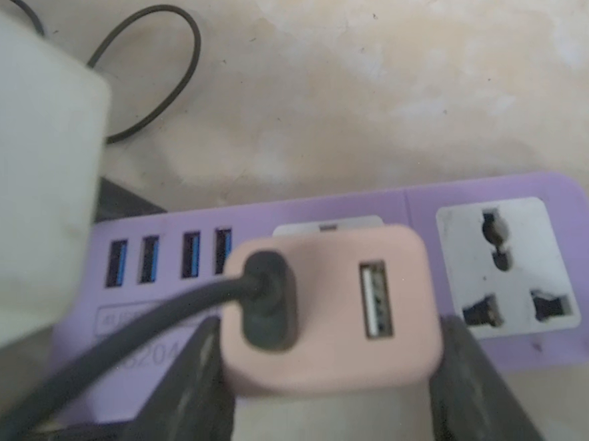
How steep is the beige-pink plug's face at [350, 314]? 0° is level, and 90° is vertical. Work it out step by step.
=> Normal (right, down, forward): x=-0.07, y=-0.18, z=-0.98
Up: x=-0.09, y=-0.21, z=-0.97
Result: 2 degrees
